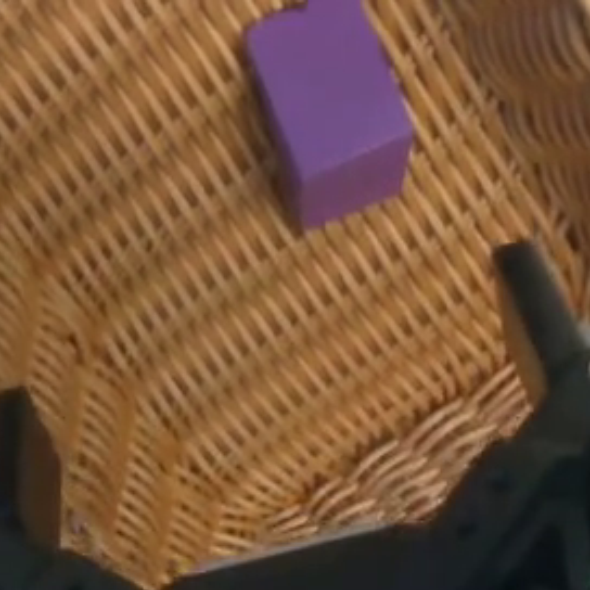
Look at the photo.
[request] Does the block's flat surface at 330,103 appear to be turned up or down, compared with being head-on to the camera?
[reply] up
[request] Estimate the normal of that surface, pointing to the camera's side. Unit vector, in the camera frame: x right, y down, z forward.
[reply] x=0.03, y=-0.12, z=-0.99
